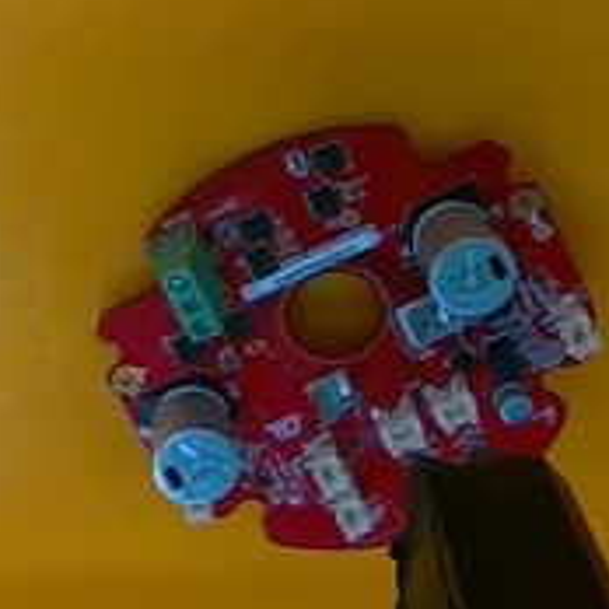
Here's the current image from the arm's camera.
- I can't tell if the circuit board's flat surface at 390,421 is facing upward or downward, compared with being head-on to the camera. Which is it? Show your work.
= Normal (right, down, forward): x=0.12, y=0.46, z=-0.88
Result: Downward
